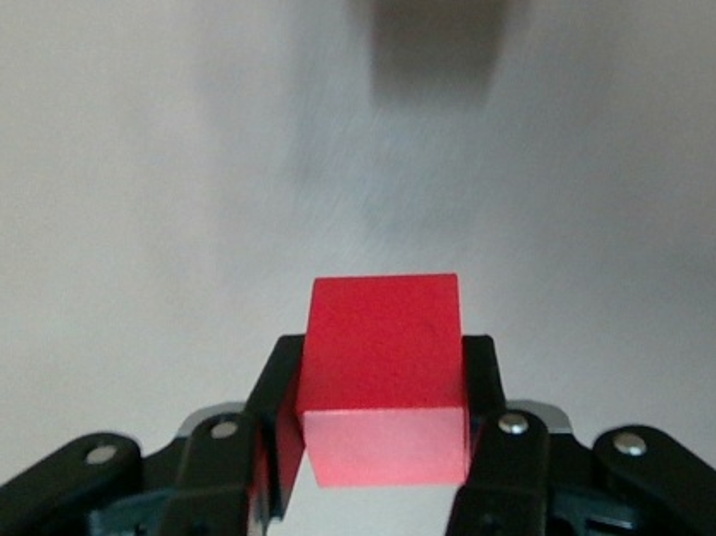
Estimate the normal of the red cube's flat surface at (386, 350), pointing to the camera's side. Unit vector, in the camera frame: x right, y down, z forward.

[-0.12, -0.68, -0.73]

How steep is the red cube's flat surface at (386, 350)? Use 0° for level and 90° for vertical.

89°

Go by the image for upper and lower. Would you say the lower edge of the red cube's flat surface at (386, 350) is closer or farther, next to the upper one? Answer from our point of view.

closer

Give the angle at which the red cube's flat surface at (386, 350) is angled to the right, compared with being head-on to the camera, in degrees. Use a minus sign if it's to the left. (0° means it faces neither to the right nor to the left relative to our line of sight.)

-7

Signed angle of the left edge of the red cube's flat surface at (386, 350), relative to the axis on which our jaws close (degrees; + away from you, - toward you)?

2

